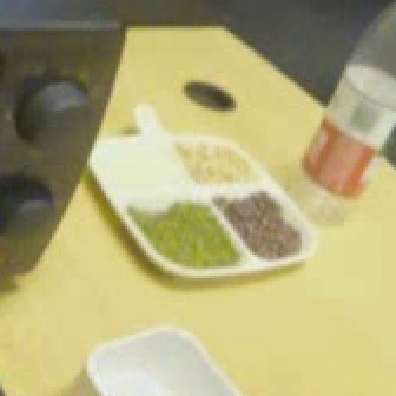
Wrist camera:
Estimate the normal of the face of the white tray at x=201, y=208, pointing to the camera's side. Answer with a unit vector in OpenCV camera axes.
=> [0.36, -0.75, -0.55]
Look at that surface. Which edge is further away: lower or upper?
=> upper
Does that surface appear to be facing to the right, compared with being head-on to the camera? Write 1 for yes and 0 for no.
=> 1
